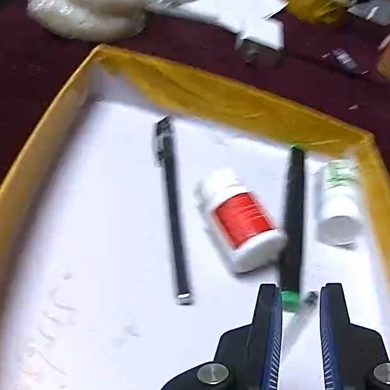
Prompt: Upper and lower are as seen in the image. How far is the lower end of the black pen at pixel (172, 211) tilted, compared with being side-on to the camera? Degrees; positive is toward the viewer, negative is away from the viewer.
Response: 40

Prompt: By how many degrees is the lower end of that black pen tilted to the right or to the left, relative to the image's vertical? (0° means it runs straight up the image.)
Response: 7 degrees right

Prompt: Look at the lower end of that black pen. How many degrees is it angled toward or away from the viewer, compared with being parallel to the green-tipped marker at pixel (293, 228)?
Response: 2 degrees away

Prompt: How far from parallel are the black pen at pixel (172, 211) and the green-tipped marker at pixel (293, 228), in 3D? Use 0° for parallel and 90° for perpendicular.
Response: 20 degrees

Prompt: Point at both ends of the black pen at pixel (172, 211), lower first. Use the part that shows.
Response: (187, 305) and (163, 116)

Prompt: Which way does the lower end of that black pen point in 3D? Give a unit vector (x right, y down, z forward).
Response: [0.13, 0.76, -0.64]

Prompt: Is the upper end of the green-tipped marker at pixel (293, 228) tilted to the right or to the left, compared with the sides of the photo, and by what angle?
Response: 3 degrees right

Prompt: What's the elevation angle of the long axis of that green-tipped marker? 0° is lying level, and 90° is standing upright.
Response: 2 degrees

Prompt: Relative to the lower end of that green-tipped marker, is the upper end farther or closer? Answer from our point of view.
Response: farther

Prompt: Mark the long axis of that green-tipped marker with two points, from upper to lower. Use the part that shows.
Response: (297, 146) and (289, 309)

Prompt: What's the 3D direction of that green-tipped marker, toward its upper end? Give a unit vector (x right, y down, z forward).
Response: [0.21, -0.71, 0.68]

